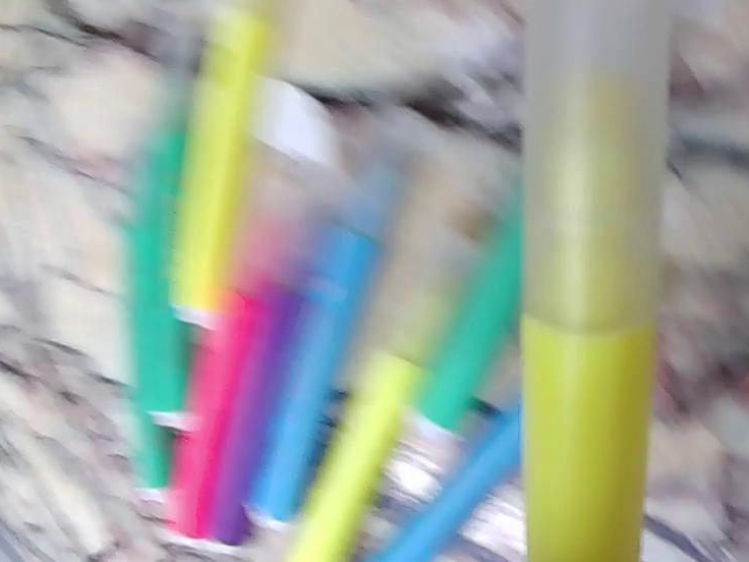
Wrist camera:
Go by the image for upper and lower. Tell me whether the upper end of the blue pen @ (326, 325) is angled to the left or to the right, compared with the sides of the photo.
Right
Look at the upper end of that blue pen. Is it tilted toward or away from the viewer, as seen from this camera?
Toward
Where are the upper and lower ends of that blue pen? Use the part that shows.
(397, 127) and (271, 523)
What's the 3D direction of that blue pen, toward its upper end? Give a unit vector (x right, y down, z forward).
x=0.34, y=-0.93, z=-0.16
